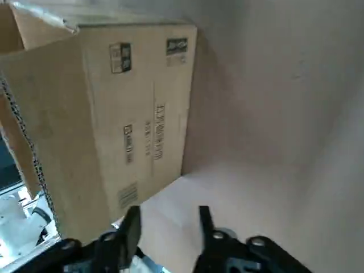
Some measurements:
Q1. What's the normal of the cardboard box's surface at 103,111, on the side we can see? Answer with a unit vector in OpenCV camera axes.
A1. x=0.75, y=0.40, z=-0.52

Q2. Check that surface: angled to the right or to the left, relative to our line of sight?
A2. to the right

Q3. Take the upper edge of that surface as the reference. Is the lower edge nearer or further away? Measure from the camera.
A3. further away

